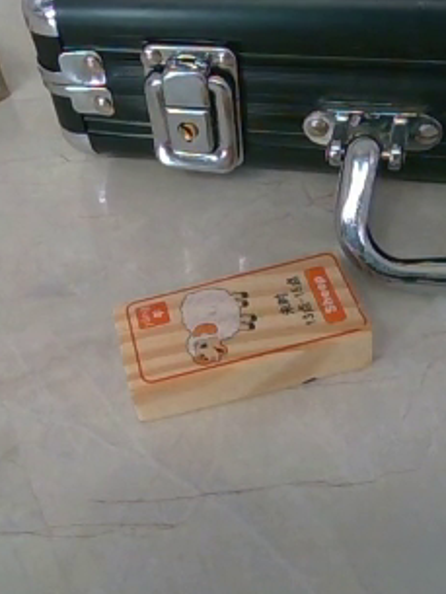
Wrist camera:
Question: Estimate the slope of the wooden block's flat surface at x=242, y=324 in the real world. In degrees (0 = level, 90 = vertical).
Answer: 2°

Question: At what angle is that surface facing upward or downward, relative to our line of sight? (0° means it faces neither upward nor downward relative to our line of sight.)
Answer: 36° up

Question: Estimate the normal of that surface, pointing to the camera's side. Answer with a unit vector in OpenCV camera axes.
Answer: x=-0.09, y=-0.62, z=-0.78

